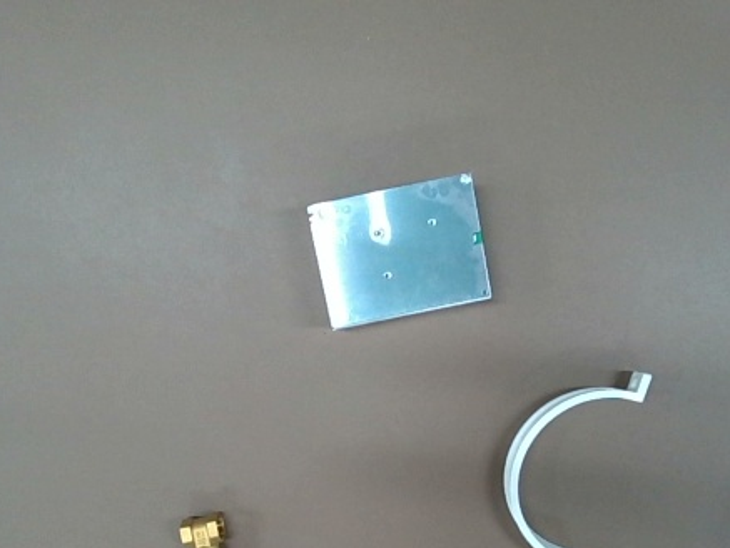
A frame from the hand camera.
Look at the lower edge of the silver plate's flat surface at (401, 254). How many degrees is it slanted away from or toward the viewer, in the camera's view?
toward the viewer by 2°
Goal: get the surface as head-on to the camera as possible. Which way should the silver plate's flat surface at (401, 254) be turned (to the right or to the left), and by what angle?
turn it to the left by 3°
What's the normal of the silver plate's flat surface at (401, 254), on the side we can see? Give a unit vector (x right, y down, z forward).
x=0.01, y=0.00, z=-1.00
